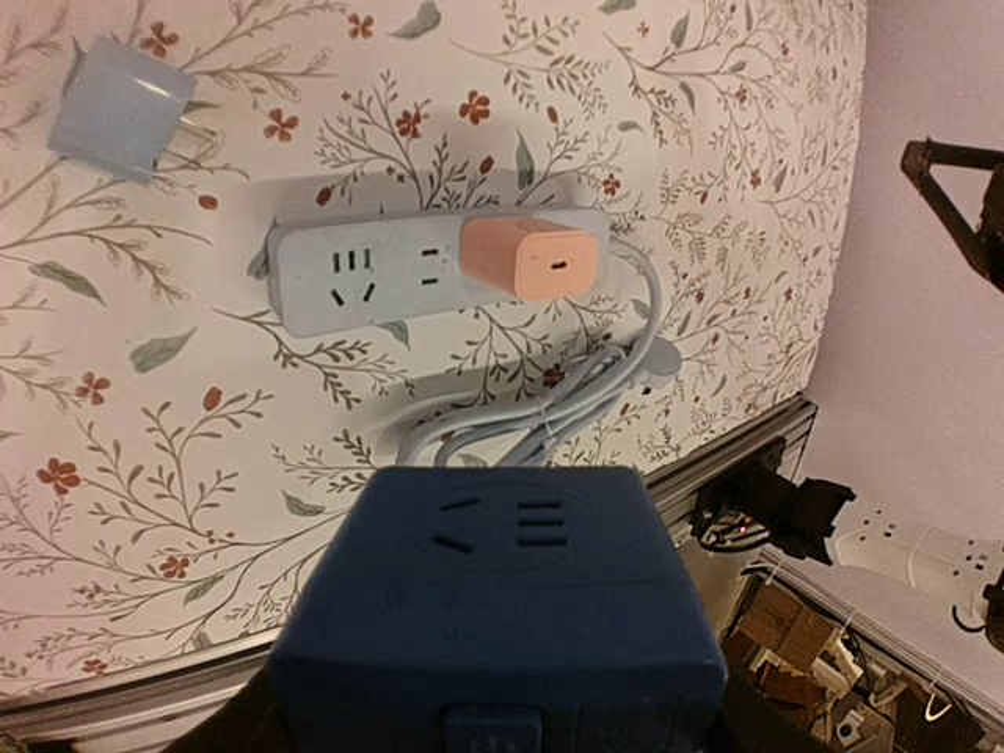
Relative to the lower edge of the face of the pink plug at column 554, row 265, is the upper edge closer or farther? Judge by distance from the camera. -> Closer
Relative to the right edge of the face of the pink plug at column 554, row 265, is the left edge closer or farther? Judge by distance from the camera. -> Closer
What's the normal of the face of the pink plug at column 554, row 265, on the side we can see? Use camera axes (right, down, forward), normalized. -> (0.57, 0.37, -0.74)
